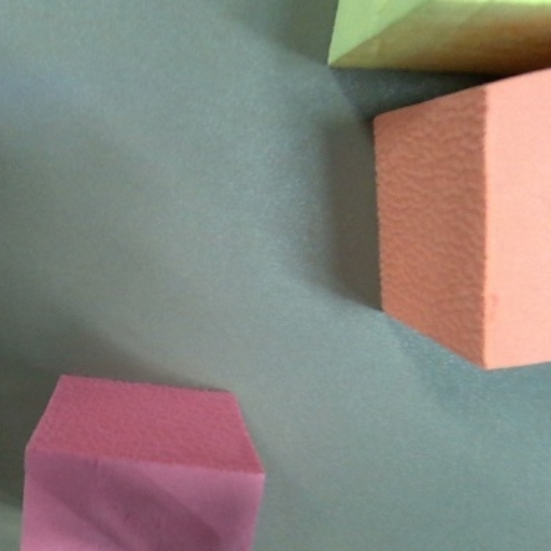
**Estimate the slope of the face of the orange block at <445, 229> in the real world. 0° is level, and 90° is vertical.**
90 degrees

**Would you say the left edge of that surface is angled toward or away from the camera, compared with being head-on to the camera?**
away

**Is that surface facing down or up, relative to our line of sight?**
down

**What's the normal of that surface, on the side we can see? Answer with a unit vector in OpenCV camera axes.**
(-0.97, 0.14, -0.18)

